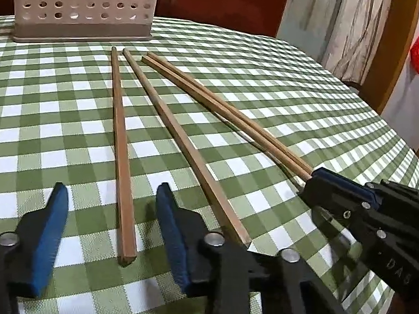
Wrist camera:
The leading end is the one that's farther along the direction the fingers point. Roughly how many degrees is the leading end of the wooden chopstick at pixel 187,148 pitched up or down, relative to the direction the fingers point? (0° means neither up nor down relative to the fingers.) Up by 23 degrees
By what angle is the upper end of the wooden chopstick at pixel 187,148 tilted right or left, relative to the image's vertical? Left by 32 degrees
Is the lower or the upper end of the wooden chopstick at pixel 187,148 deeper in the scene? The upper end
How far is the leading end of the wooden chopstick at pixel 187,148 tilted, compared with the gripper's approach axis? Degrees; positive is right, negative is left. -13
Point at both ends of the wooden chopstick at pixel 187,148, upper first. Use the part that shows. 123,50 and 244,248
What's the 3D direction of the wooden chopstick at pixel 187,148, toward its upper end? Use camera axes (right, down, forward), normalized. x=-0.47, y=-0.68, z=0.56
